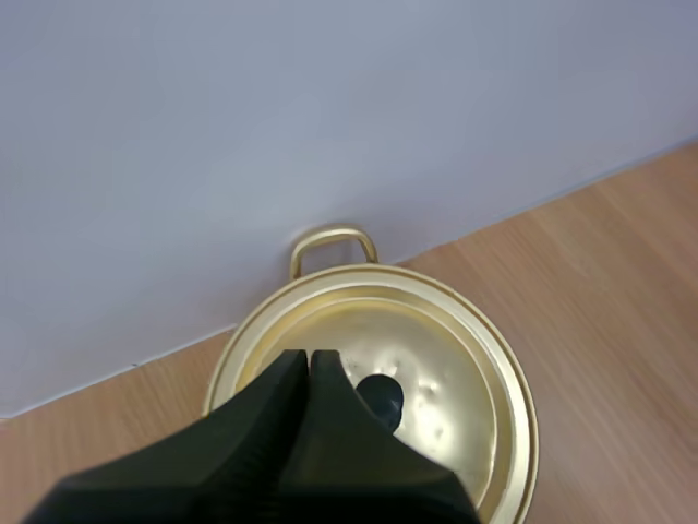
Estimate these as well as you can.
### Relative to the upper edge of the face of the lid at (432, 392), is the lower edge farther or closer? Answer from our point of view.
Closer

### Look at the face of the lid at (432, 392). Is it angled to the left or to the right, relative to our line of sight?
To the right

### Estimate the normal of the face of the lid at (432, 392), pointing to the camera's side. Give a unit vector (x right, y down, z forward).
x=0.07, y=-0.52, z=-0.85

